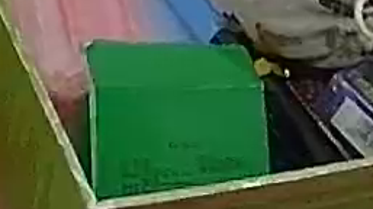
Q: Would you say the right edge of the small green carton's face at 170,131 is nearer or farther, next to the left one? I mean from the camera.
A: Farther.
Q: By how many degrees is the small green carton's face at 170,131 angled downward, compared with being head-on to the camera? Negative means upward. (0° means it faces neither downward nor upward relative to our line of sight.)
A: -12
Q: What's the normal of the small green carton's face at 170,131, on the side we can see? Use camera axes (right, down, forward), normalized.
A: (0.33, -0.22, -0.92)
